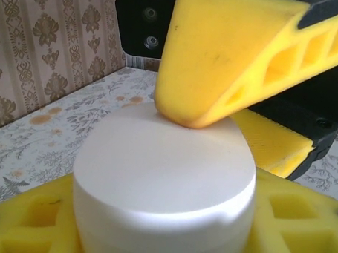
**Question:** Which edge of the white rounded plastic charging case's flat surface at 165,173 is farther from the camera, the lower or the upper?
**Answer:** upper

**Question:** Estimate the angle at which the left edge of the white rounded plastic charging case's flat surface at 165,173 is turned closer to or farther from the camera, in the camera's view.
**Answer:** 4 degrees closer

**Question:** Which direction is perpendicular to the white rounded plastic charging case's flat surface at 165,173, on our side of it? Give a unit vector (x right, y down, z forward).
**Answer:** x=0.06, y=-0.83, z=-0.55

